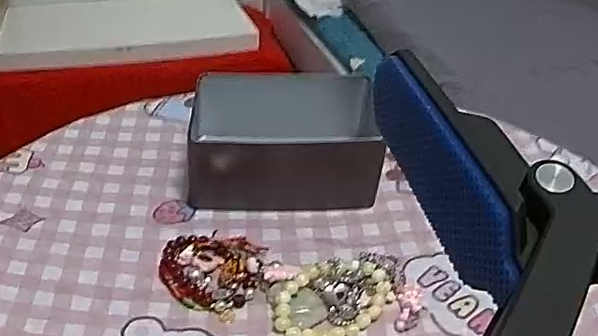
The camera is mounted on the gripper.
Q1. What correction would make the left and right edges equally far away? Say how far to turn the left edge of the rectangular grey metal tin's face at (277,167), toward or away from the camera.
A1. Turn it 3 deg away from the camera

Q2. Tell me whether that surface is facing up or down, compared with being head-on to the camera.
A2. Down

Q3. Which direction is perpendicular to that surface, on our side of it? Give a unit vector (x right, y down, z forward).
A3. (0.08, 0.63, -0.77)

